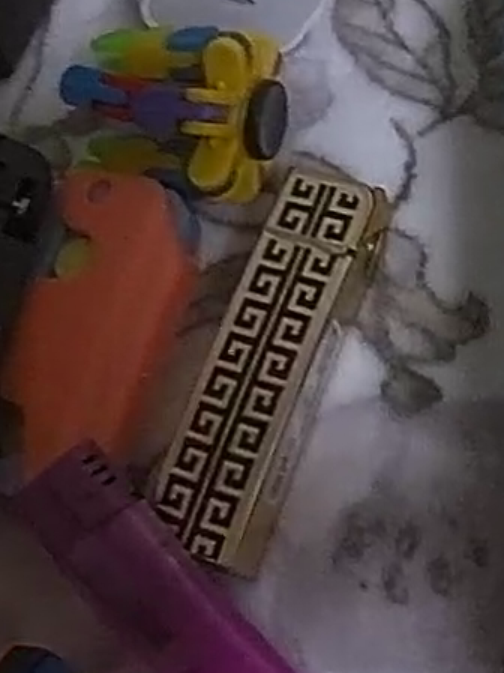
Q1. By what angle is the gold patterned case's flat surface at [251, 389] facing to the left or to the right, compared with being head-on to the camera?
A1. 16 degrees left.

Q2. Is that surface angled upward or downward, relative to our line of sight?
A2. Up.

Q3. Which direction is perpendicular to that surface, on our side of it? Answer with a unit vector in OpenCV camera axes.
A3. x=-0.27, y=-0.37, z=-0.89

